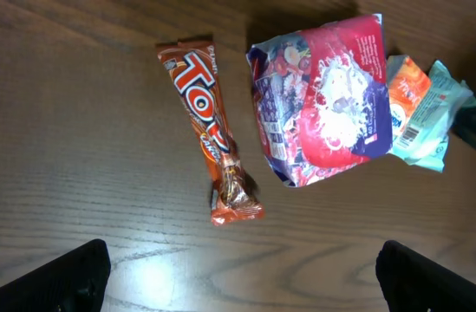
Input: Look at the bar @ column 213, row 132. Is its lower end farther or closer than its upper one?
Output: farther
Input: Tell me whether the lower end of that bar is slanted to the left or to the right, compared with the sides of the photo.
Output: right
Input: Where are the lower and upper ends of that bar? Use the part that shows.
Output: column 242, row 222 and column 182, row 37
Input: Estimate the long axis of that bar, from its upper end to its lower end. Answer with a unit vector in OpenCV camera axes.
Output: (0.29, 0.92, 0.25)
